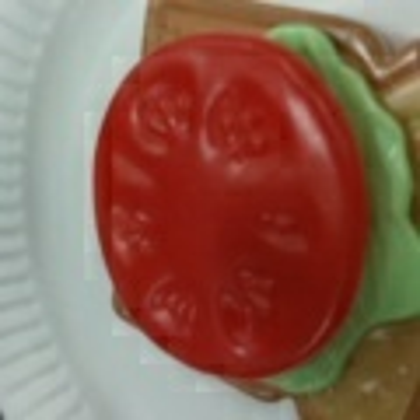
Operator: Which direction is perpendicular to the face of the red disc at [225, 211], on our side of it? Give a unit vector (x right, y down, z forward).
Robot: [-0.59, 0.19, -0.78]
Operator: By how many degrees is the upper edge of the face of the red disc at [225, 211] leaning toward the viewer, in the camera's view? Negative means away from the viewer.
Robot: 13
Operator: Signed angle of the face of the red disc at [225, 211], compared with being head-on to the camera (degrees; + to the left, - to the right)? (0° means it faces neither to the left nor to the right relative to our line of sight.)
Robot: 35
